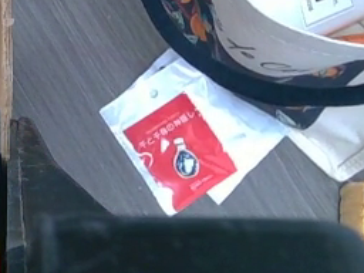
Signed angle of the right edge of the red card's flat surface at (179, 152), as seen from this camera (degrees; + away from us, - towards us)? 17
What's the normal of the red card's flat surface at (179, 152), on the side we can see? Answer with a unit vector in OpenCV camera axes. x=0.30, y=-0.08, z=-0.95
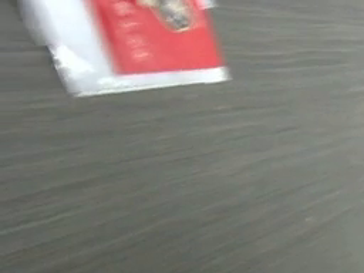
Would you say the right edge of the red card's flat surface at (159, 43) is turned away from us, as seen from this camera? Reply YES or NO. YES
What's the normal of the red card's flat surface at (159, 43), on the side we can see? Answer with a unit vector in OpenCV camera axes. x=0.69, y=-0.25, z=-0.68
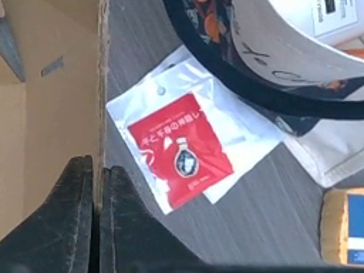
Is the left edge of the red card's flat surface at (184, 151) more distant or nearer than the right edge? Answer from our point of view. nearer
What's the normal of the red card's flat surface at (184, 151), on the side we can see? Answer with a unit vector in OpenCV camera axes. x=0.32, y=-0.04, z=-0.95
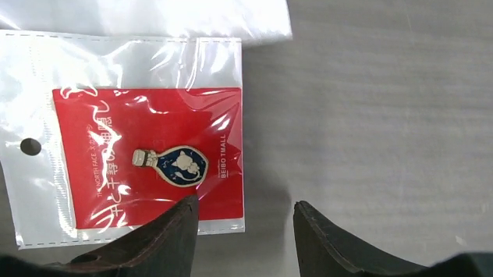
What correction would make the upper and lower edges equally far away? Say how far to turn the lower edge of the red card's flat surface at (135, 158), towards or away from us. turn it 7° towards us
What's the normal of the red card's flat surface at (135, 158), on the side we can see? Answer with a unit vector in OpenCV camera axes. x=0.14, y=0.06, z=-0.99
